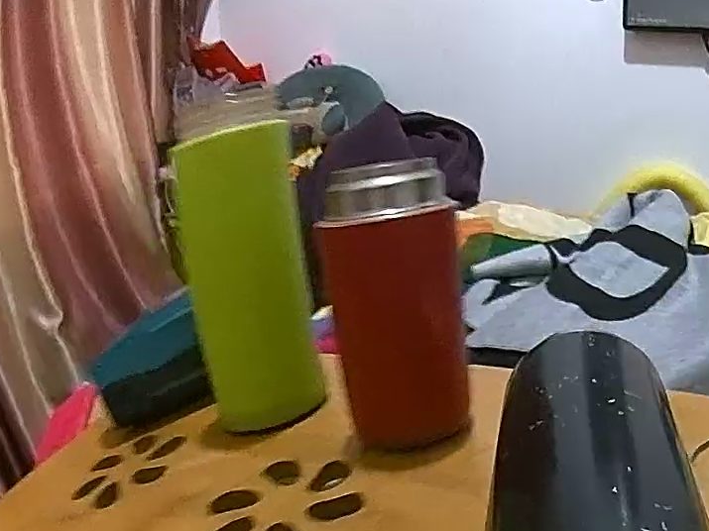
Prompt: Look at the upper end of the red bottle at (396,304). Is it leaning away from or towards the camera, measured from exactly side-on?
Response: Towards

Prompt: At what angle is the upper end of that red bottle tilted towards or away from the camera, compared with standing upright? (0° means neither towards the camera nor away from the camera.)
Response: 3° away

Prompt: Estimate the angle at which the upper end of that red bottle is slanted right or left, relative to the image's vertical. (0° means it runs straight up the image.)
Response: 8° left

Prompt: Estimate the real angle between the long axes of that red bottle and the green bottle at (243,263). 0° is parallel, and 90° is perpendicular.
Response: 2°

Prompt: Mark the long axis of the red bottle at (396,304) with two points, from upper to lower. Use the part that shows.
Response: (381,163) and (419,447)

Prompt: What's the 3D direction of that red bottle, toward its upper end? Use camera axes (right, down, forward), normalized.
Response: [-0.17, -0.97, -0.16]

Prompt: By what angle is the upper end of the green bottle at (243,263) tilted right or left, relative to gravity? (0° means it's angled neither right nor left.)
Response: 1° right

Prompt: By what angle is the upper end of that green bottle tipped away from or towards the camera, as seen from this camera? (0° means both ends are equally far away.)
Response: 8° towards

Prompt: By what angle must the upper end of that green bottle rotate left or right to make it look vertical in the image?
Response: Turn it 8° right

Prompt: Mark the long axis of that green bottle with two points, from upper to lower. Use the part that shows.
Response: (228,98) and (275,427)

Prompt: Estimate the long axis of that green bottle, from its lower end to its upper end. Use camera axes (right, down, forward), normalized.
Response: [-0.14, -0.98, -0.17]

